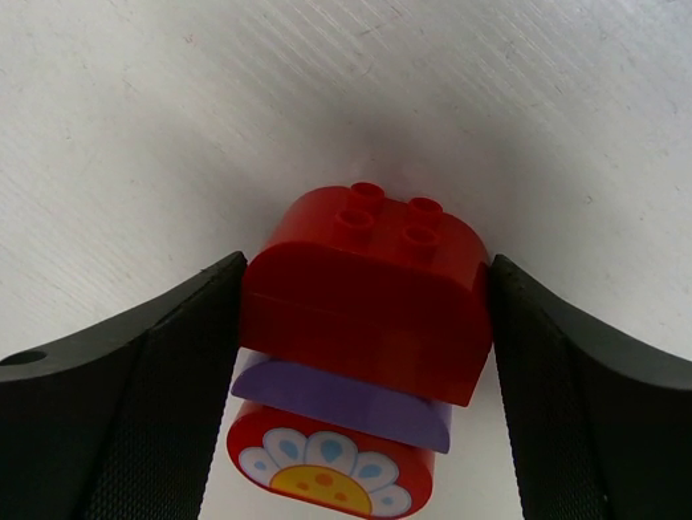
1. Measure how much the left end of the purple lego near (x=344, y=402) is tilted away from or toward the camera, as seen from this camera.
2° away
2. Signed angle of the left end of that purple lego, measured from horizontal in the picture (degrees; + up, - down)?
16
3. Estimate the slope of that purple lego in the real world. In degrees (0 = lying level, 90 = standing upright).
1°
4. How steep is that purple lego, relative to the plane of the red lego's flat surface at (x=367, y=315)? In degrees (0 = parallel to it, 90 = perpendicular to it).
4°
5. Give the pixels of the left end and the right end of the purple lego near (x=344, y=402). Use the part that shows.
(x=237, y=371) and (x=452, y=432)
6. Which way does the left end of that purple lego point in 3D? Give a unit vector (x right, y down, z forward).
(-0.96, -0.26, 0.10)
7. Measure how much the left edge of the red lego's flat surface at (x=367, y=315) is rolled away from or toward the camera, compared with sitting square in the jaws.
5° away
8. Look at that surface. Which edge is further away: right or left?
left
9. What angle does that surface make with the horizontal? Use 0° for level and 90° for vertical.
4°
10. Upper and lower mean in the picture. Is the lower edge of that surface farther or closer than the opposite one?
farther
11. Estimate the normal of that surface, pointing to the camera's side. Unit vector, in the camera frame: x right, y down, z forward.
(-0.17, 0.52, -0.84)
